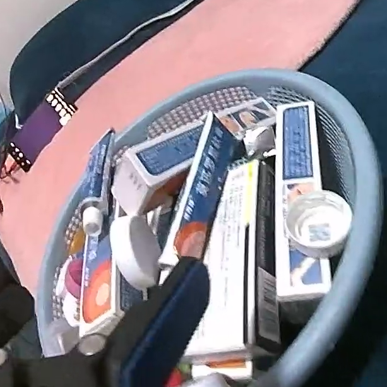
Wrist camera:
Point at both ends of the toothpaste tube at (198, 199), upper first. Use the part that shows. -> (227, 119) and (172, 279)
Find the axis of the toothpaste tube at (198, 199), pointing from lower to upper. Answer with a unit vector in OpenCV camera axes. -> [0.31, -0.84, 0.44]
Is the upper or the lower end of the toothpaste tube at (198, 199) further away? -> Upper
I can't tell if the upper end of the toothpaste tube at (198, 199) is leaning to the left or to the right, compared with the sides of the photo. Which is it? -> Right
